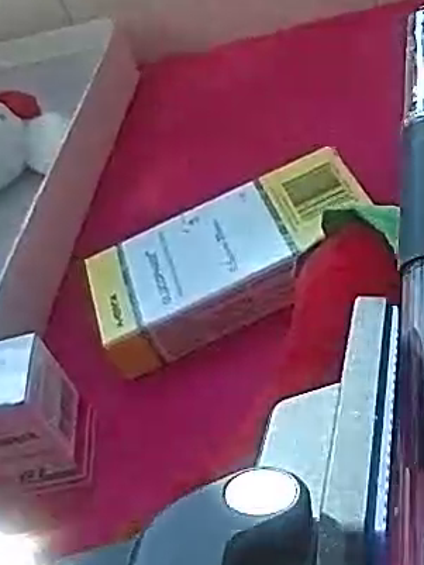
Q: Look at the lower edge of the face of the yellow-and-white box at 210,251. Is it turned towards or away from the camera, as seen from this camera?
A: Towards the camera.
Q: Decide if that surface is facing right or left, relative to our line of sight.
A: Left.
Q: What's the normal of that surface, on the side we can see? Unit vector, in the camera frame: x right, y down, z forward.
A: [-0.37, -0.68, -0.64]
